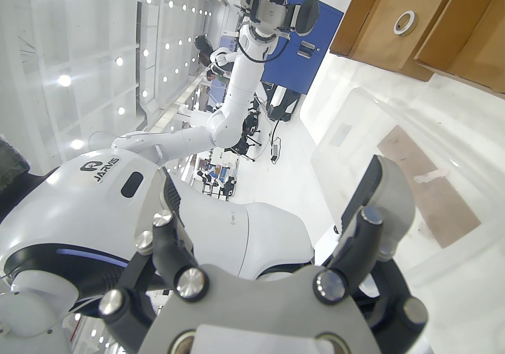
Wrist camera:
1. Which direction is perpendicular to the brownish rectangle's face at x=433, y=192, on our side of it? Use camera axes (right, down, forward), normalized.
(-0.94, -0.21, -0.26)
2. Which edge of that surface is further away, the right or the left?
The left edge.
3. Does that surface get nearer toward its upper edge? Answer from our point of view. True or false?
False.
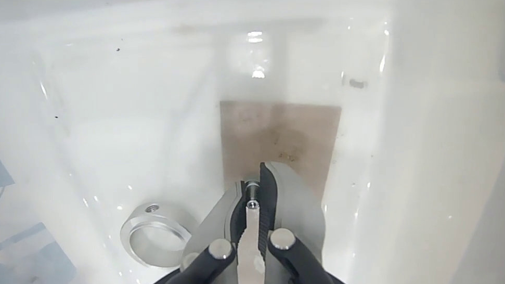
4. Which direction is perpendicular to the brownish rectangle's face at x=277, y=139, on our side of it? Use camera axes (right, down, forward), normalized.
(0.00, 0.38, -0.93)
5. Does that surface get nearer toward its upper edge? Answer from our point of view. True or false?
True.
